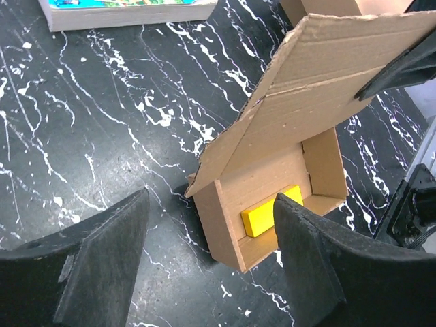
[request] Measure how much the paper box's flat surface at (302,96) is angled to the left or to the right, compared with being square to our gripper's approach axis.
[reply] To the right by 34 degrees
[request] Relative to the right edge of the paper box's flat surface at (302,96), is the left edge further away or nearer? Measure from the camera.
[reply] Nearer
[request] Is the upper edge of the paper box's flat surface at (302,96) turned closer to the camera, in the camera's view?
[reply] Yes
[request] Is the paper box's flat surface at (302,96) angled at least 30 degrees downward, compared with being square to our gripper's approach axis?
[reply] No
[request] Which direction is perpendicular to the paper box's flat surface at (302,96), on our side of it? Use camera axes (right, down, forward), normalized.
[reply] [0.55, 0.77, -0.33]
